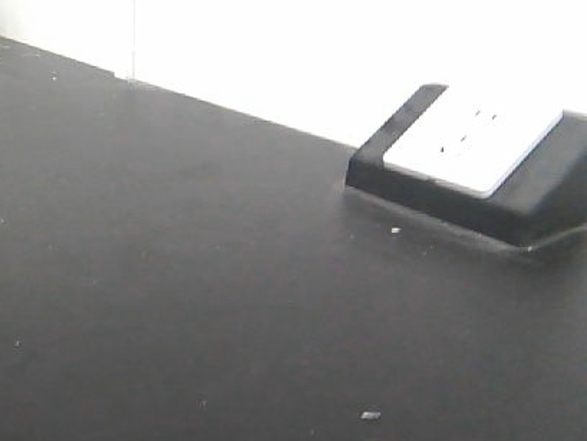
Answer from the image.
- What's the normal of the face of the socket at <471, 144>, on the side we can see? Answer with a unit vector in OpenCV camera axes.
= x=-0.28, y=-0.67, z=-0.69
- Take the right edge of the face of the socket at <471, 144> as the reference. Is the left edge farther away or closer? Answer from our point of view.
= Farther away
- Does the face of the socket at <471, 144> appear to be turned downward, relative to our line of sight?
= No
